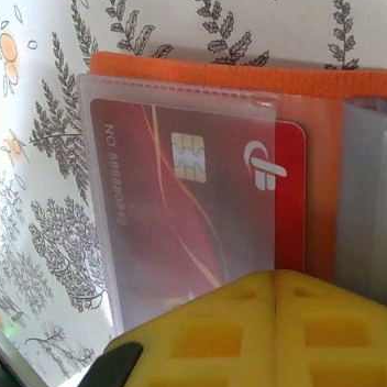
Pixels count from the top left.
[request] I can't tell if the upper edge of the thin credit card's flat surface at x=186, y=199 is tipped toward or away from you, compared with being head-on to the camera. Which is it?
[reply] Toward me
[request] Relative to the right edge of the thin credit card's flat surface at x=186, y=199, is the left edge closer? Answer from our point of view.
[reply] No
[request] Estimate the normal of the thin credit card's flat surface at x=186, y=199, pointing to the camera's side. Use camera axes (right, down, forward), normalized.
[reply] x=-0.59, y=0.42, z=-0.68
